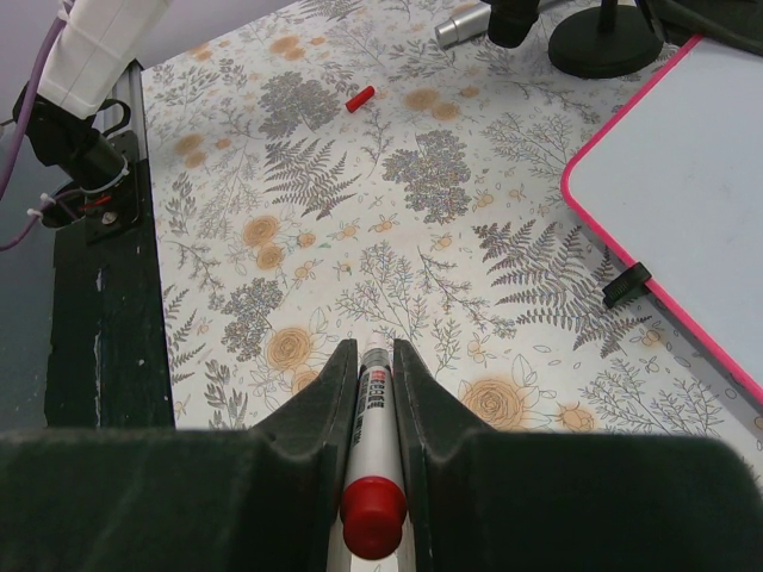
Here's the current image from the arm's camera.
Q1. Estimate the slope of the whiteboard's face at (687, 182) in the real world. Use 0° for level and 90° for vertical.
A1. 36 degrees

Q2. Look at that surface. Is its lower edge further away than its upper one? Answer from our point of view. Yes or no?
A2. no

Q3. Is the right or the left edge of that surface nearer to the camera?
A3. right

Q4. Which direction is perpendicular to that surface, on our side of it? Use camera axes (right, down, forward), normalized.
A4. [-0.74, -0.23, -0.63]

